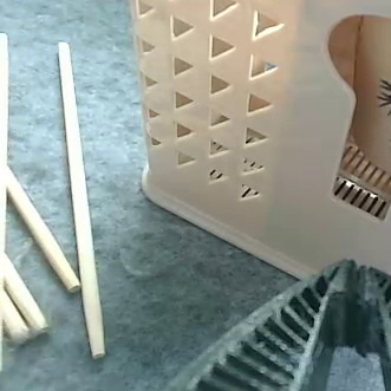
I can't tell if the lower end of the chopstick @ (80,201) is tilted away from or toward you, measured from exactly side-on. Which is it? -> toward me
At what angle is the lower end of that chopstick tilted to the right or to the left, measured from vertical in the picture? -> 6 deg to the right
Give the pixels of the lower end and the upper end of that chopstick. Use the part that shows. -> (98,358) and (62,43)
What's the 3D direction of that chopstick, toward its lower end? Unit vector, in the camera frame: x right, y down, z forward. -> x=0.20, y=0.73, z=-0.65
